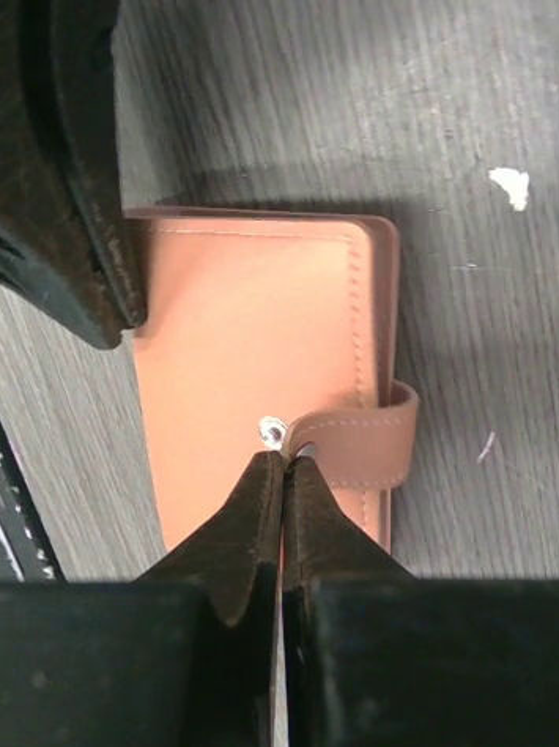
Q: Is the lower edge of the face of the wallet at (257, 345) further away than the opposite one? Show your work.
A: Normal (right, down, forward): (-0.48, 0.38, -0.79)
Result: Yes.
